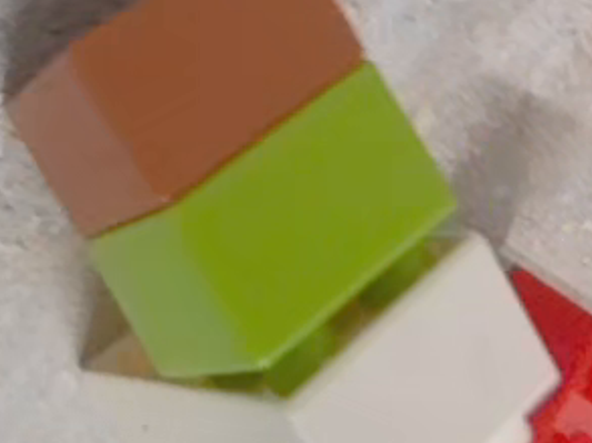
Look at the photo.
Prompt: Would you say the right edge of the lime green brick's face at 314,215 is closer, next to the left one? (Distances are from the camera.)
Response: Nope

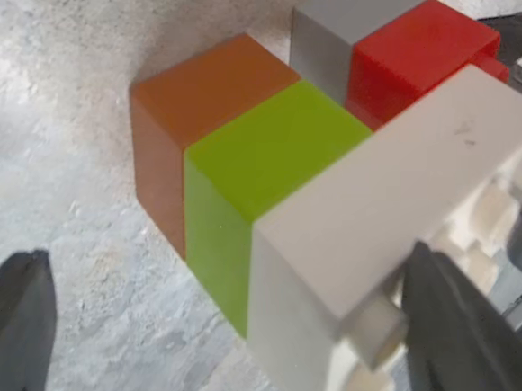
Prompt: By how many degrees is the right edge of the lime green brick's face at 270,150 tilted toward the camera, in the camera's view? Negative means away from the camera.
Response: -5

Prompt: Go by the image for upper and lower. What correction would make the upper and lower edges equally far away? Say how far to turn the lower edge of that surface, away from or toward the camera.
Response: Turn it 40° away from the camera

